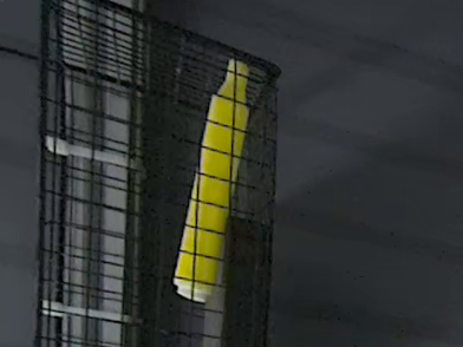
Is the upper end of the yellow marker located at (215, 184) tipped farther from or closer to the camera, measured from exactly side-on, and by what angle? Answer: farther by 10 degrees
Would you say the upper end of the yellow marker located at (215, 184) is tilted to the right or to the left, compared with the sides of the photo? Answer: right
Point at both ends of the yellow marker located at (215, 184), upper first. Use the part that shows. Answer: (240, 62) and (191, 300)
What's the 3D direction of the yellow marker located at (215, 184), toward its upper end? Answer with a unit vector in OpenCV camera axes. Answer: [0.29, -0.94, 0.19]
